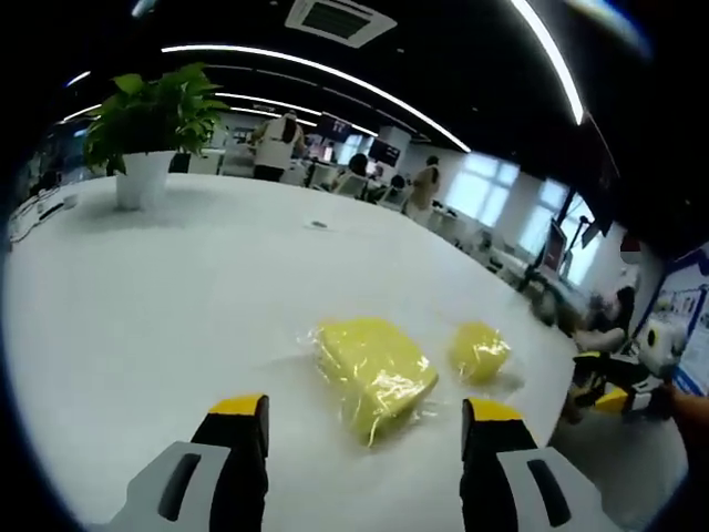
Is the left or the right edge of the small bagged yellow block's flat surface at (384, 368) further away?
The right edge
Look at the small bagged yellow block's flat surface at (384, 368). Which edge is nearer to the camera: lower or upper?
The lower edge
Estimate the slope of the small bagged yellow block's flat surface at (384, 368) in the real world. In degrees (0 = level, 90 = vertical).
2 deg
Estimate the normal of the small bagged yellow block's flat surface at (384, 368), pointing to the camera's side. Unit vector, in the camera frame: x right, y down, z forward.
[0.33, -0.85, -0.40]
